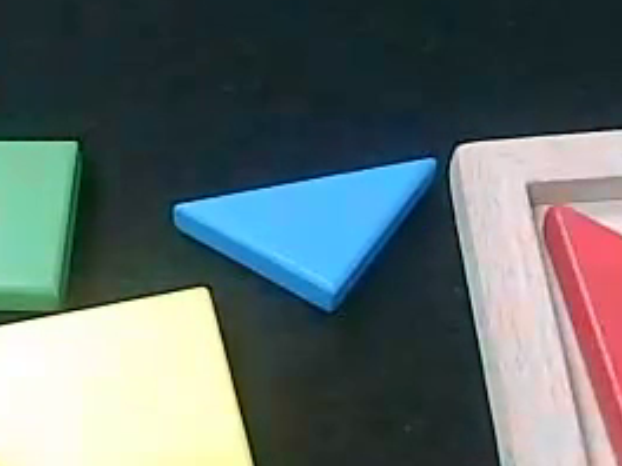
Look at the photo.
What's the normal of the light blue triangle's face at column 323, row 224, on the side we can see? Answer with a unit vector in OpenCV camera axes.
(0.04, -0.60, -0.80)
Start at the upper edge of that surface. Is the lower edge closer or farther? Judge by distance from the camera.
closer
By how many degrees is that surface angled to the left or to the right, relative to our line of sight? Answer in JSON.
{"direction": "right", "degrees": 4}
